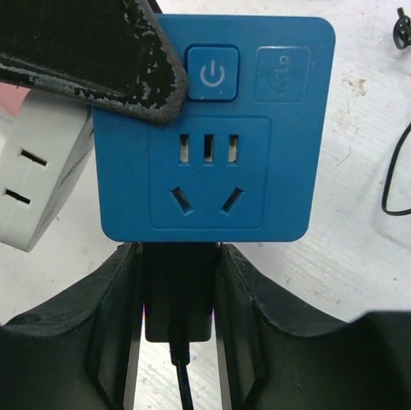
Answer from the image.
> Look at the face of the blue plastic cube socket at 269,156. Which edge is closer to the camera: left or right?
Left
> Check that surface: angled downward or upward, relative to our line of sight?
Down
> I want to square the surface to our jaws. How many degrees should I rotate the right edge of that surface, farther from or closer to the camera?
Turn it 2° closer to the camera
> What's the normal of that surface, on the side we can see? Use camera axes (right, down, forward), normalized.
x=0.09, y=0.30, z=-0.95
